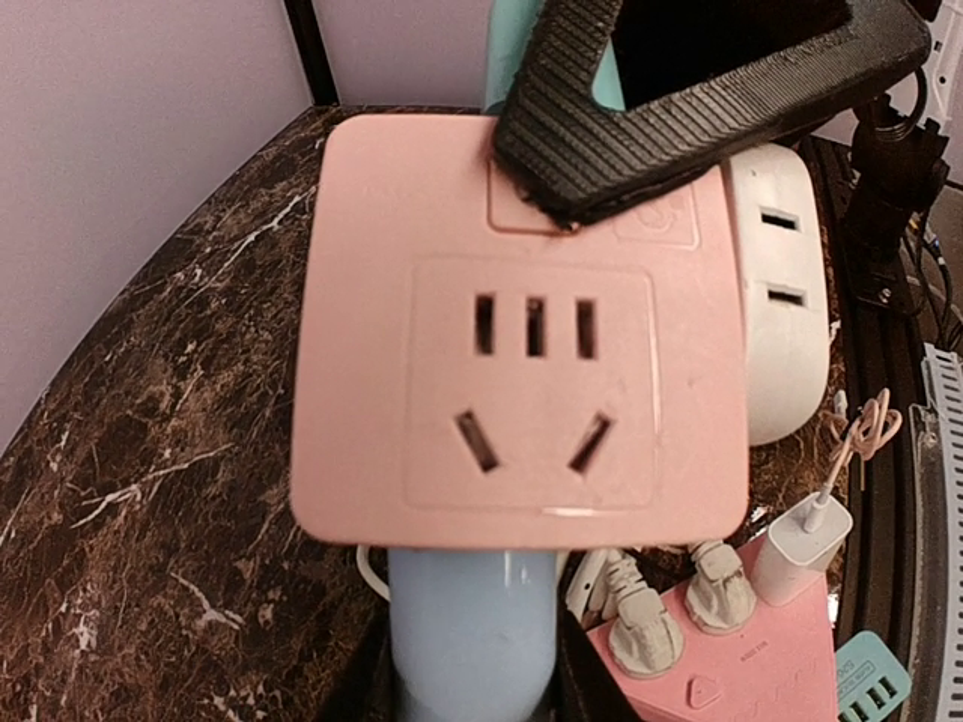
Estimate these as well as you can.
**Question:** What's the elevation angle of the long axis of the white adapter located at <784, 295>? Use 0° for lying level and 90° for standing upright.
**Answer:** 32 deg

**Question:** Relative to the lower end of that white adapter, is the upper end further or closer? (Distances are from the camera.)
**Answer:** further

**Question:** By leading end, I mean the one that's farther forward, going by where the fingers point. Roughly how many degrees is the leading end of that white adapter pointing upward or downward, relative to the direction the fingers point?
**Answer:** 62 deg up

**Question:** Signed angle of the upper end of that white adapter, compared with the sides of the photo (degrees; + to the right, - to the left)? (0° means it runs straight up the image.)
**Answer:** -3

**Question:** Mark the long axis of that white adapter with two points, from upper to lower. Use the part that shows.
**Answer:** <767, 145> and <784, 445>

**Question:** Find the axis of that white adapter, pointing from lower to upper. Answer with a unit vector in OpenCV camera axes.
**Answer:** (0.04, -1.00, 0.07)

